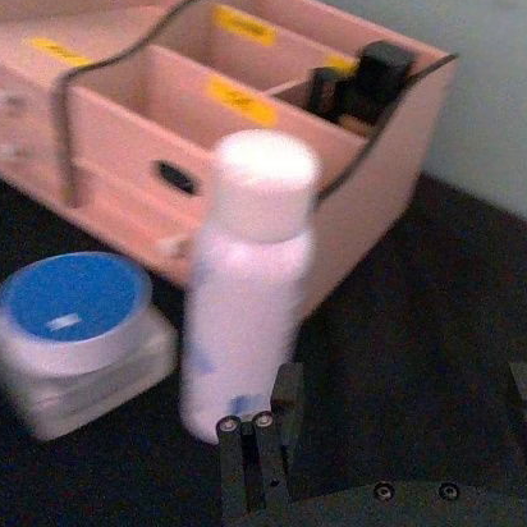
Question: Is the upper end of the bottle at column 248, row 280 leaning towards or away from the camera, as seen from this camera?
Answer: Towards

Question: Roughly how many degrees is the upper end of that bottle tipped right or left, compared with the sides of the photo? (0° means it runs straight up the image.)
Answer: 12° right

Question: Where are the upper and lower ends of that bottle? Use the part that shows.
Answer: column 279, row 132 and column 215, row 442

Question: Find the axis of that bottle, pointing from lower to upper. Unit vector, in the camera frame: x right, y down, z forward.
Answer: x=0.16, y=-0.78, z=-0.61

